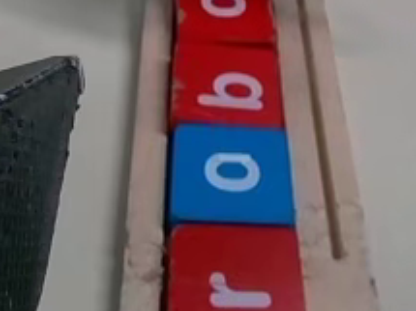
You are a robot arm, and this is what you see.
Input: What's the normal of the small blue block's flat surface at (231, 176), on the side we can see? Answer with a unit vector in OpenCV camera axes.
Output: x=0.11, y=-0.65, z=-0.75
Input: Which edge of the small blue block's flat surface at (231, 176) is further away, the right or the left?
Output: The right edge
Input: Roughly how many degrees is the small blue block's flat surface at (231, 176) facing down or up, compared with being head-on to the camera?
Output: Up by 39°
